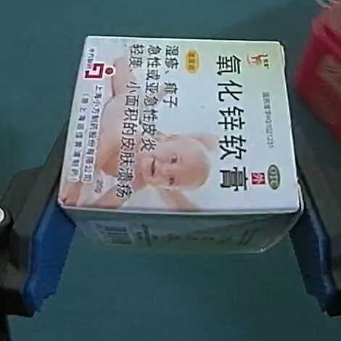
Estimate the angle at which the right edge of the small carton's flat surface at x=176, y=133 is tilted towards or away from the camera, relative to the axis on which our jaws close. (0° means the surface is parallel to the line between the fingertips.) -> 0°.
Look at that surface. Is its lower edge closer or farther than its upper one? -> Closer.
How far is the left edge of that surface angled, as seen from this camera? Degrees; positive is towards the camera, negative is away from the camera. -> 1
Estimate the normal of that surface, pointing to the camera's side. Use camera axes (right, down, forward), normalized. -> x=0.00, y=-0.35, z=-0.94
